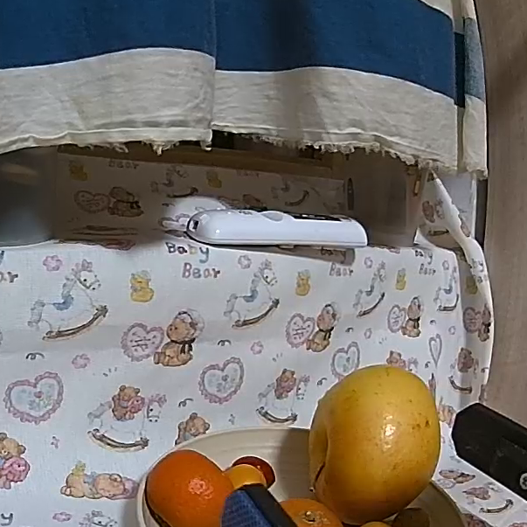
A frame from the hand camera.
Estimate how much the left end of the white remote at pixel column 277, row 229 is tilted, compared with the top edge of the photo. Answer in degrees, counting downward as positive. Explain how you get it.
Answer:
Ends: left column 185, row 227; right column 367, row 234
Result: -2
